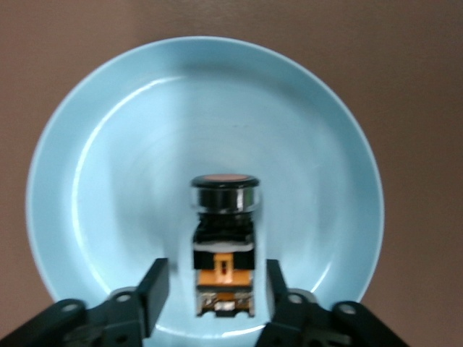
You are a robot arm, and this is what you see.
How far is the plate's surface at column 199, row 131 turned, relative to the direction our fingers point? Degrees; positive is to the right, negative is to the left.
-1
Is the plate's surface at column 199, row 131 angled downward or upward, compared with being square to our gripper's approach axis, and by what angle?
3° down
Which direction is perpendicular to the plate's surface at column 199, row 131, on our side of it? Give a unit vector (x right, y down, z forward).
(-0.03, 0.13, -0.99)
